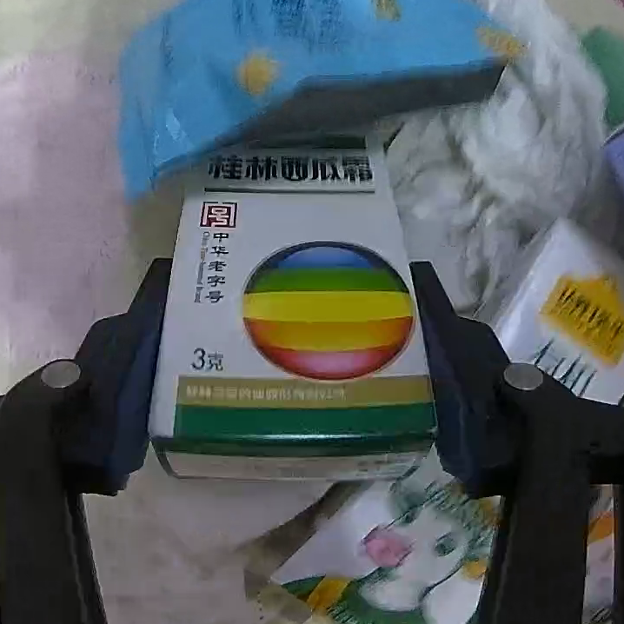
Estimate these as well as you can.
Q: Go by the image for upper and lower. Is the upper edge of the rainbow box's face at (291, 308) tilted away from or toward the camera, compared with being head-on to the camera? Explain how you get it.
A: Normal (right, down, forward): x=0.04, y=-0.53, z=-0.85
Result: Away
